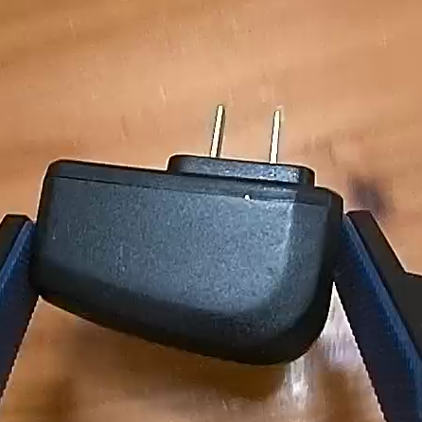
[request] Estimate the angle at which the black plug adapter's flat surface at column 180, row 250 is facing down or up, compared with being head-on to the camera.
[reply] 8 degrees up
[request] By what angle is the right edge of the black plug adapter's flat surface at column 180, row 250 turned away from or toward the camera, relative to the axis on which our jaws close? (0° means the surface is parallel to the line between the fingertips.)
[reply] 11 degrees toward the camera
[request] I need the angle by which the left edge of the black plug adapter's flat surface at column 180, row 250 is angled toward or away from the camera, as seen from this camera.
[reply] 12 degrees away from the camera
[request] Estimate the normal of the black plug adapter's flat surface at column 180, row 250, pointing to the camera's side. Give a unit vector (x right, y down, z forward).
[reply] (-0.15, -0.20, -0.97)
